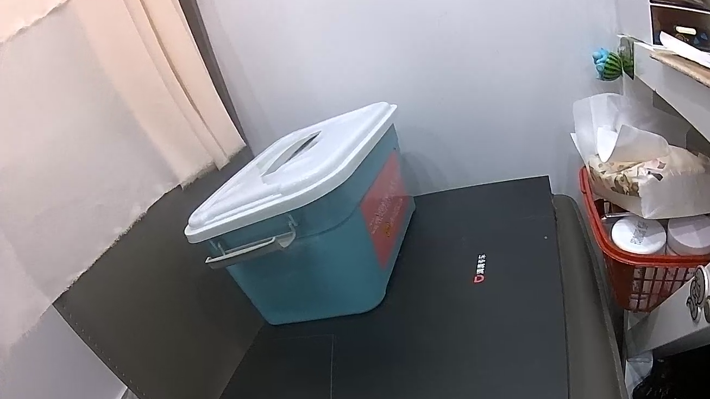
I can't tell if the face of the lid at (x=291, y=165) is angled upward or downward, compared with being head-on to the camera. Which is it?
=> Up.
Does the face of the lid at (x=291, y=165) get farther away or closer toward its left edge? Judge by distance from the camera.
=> Farther away.
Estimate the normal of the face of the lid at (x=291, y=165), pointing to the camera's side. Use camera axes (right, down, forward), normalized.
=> x=-0.37, y=-0.86, z=-0.35
